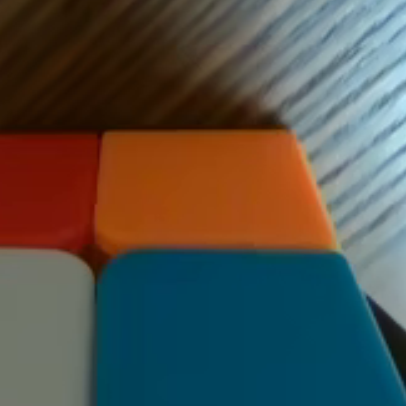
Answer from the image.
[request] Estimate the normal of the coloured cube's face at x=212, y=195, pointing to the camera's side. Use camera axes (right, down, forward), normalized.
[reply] (0.06, -0.82, -0.56)
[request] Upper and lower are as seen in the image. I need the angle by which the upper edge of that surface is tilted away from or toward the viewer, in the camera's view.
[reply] away by 56 degrees
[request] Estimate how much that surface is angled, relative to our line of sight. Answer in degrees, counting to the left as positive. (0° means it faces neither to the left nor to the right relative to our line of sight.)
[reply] -7
